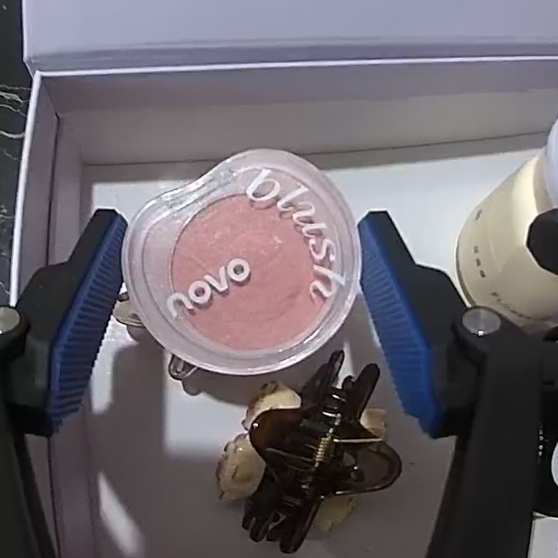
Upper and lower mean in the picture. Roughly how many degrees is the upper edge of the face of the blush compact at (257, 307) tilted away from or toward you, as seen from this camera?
away from me by 4 degrees

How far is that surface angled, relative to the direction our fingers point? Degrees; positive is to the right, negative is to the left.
5

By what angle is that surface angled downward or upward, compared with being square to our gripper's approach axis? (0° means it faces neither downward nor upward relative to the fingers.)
upward by 44 degrees

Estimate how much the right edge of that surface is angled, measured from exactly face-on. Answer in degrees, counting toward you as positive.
-6

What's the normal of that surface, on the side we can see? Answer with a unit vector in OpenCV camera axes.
(0.14, -0.13, -0.98)

